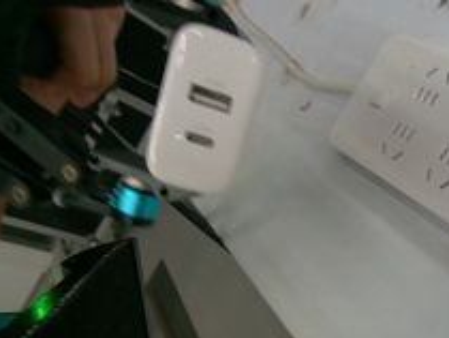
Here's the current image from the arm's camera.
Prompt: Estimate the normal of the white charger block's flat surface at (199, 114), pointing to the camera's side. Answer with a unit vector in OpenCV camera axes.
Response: [-0.01, 0.15, -0.99]

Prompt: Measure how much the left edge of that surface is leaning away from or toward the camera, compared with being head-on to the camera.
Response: away from the camera by 3 degrees

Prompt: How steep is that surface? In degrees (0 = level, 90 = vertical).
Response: 63 degrees

